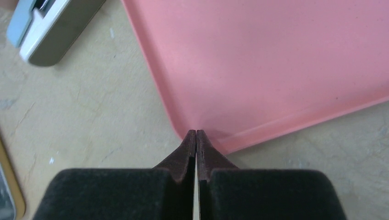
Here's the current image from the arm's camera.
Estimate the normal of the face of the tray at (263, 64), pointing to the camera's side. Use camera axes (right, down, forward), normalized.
x=-0.30, y=0.09, z=-0.95
